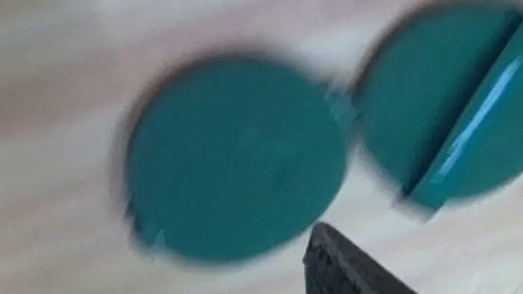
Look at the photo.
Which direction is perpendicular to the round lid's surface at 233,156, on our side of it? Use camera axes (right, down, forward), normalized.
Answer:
x=0.31, y=0.39, z=-0.87
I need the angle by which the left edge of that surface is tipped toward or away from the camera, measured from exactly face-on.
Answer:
Toward the camera by 18 degrees
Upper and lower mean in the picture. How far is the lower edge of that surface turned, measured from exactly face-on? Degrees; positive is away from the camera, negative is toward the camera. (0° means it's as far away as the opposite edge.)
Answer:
24
